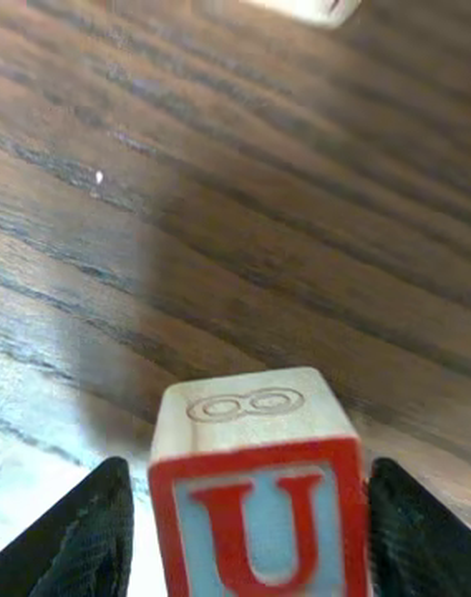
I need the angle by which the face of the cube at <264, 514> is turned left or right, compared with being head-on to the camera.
right by 8°
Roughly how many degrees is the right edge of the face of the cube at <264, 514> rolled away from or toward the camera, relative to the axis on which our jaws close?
away from the camera by 5°
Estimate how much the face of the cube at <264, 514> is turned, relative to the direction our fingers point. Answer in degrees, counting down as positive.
-23
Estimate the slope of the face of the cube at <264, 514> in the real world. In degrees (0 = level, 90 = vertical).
8°
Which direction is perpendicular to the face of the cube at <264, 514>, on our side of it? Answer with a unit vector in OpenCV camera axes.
x=0.08, y=0.06, z=-1.00
